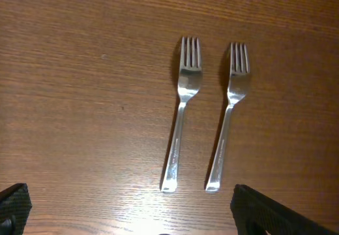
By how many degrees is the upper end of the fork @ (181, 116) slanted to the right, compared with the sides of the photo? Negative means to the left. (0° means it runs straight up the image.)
11

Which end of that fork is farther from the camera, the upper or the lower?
lower

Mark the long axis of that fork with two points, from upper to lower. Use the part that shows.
(195, 38) and (166, 193)

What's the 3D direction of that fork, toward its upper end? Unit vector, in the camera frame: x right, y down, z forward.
[0.16, -0.94, -0.29]

